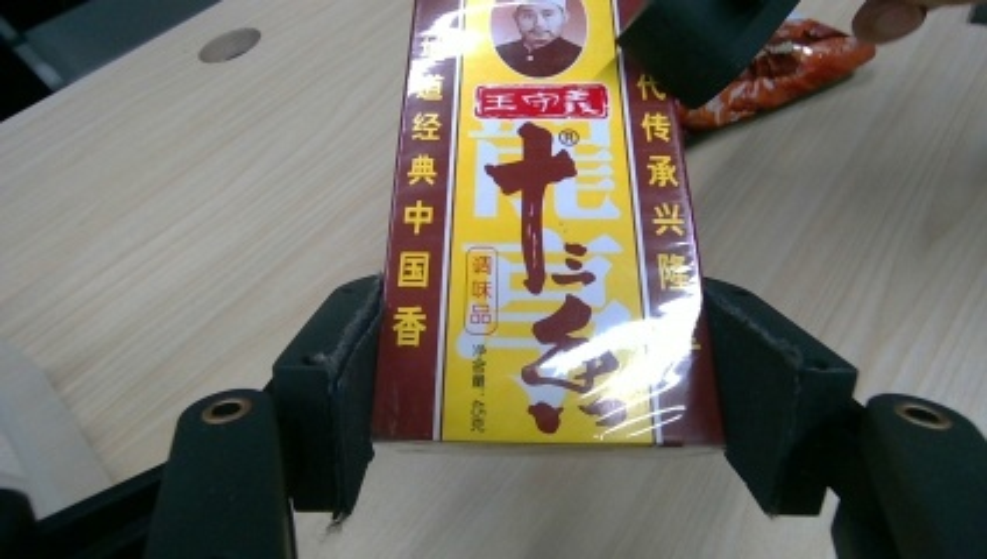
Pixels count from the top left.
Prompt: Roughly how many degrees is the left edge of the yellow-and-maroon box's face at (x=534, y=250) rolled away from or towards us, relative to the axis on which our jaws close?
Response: away from us by 3°

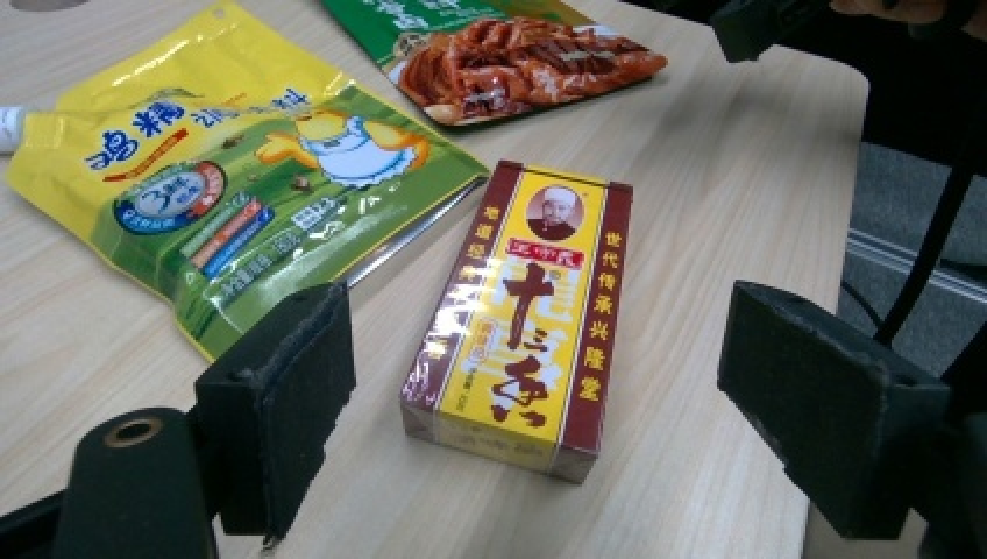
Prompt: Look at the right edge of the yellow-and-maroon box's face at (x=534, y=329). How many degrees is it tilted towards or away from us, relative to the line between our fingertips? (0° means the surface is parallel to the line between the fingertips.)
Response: away from us by 3°

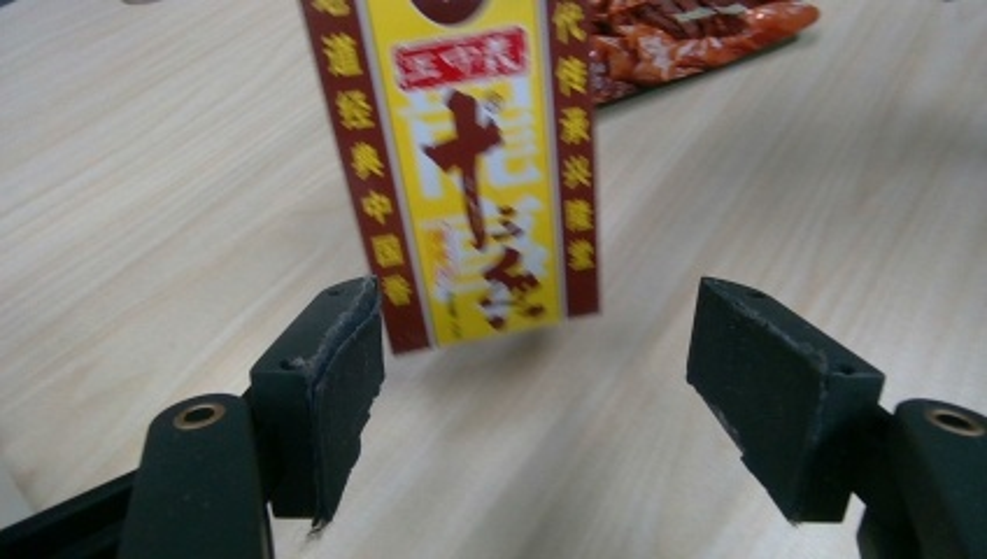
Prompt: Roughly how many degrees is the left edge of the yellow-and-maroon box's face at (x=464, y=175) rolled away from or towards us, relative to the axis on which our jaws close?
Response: towards us by 7°

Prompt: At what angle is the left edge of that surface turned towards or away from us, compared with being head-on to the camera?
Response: towards us by 4°

